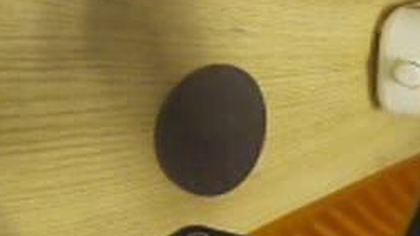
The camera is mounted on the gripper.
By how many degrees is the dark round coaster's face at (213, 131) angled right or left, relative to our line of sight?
49° right
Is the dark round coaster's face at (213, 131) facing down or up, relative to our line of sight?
down
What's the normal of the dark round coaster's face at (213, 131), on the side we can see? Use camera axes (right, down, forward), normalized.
(0.72, 0.27, -0.64)
